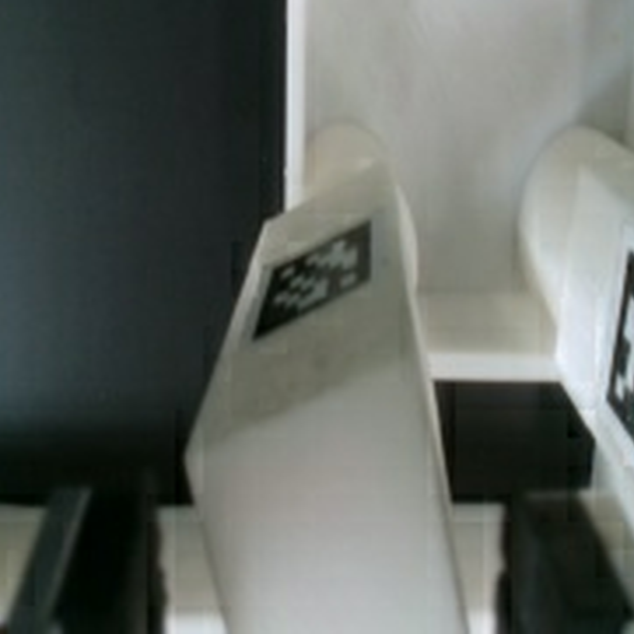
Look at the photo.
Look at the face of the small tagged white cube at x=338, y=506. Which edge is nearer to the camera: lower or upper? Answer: upper
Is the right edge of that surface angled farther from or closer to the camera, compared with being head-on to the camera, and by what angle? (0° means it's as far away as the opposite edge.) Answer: 4 degrees farther
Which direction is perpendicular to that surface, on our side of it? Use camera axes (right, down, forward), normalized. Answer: x=0.03, y=0.35, z=-0.94
